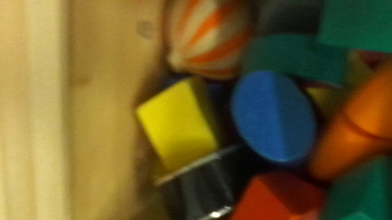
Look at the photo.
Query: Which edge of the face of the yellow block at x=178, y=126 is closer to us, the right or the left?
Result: right
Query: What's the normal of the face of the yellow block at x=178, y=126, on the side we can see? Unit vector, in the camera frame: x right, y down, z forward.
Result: [-0.44, 0.16, -0.88]
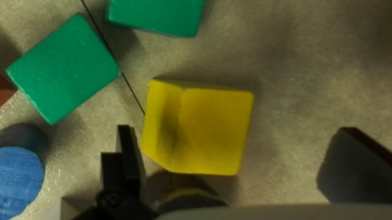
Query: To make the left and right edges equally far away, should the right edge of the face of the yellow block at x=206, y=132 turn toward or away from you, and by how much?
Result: turn it 21° toward me
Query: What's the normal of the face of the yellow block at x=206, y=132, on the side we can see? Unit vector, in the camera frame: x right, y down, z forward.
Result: [0.33, 0.18, -0.93]
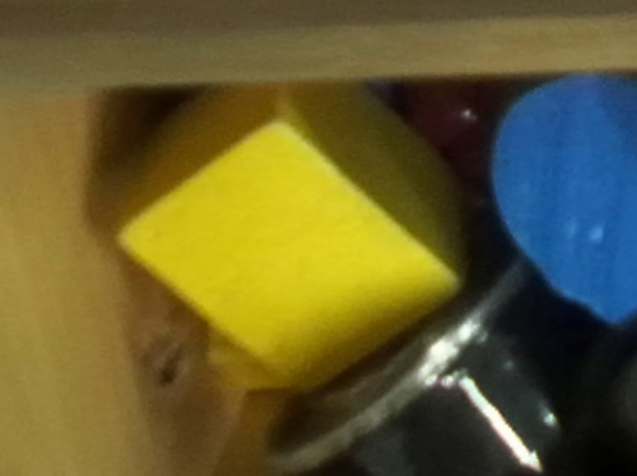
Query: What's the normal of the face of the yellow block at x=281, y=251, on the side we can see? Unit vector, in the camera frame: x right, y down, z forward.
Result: [-0.25, 0.59, -0.77]
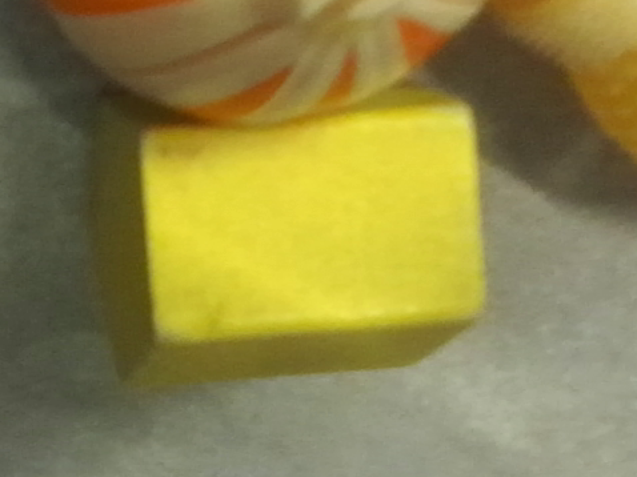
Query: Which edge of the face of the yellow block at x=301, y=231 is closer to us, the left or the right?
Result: left
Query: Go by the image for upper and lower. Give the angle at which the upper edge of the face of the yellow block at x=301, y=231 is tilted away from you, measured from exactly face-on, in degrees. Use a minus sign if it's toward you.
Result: 2
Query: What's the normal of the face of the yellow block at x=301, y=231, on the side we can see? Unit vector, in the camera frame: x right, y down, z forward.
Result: [0.29, -0.03, -0.96]
